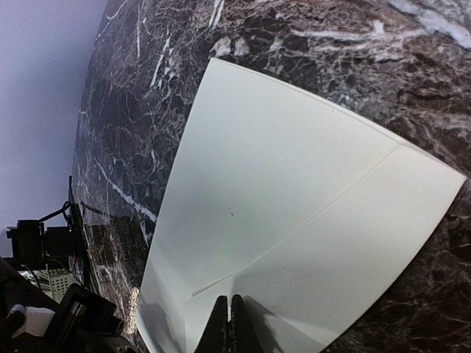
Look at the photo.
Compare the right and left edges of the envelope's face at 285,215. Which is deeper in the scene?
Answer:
the left edge
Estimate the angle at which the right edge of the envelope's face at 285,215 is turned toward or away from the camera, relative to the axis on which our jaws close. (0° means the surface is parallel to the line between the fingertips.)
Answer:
toward the camera by 48 degrees
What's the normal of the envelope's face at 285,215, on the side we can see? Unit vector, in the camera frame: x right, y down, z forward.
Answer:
[-0.73, -0.03, -0.68]
